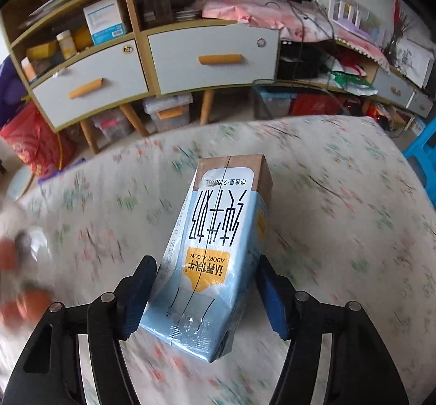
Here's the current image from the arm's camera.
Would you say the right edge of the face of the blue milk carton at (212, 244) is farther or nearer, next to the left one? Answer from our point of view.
nearer
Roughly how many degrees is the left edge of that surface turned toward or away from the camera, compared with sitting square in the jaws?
26° away from the camera
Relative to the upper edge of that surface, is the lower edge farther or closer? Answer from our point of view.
closer
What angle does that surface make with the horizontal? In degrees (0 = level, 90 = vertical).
22°
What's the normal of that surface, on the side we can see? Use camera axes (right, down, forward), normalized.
x=-0.37, y=-0.42, z=-0.83
